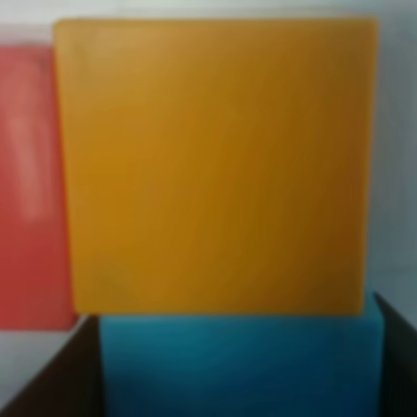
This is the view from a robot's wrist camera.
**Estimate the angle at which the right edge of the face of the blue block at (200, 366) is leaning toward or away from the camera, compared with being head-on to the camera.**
4° toward

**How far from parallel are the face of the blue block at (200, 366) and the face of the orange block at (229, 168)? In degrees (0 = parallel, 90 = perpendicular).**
6°

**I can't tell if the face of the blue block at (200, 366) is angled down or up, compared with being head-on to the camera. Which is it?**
Down

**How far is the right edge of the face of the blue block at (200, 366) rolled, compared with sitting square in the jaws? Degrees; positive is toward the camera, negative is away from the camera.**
4

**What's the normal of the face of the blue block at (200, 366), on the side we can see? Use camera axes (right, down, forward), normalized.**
(-0.04, 0.41, -0.91)

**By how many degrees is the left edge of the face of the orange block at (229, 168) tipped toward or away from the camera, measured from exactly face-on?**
0°

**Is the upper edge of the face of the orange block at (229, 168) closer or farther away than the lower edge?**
Closer

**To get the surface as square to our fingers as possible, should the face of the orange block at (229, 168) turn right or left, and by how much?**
Turn it 3° right

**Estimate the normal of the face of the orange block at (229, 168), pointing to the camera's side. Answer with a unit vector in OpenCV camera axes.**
(-0.03, 0.31, -0.95)

